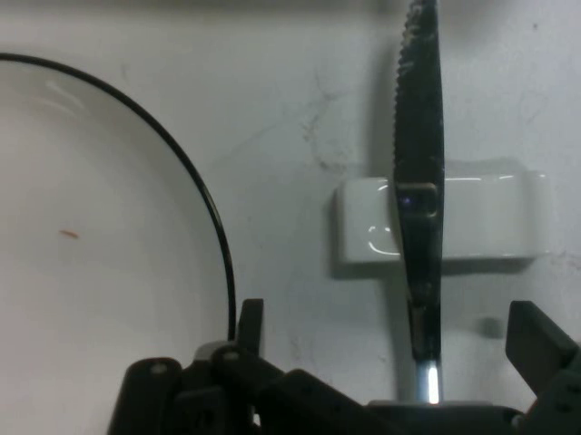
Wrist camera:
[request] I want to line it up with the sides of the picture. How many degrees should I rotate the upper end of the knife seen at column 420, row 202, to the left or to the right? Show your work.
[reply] Ends: upper column 416, row 0; lower column 427, row 402
Result: Turn it right by 2°.
